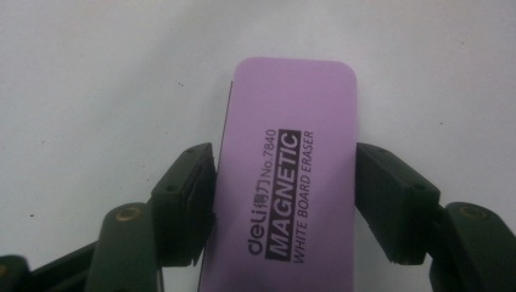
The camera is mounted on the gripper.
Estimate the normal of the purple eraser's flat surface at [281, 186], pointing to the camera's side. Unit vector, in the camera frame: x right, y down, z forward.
(-0.04, -0.28, -0.96)

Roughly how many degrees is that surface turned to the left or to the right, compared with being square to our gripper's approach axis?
Left by 3 deg.

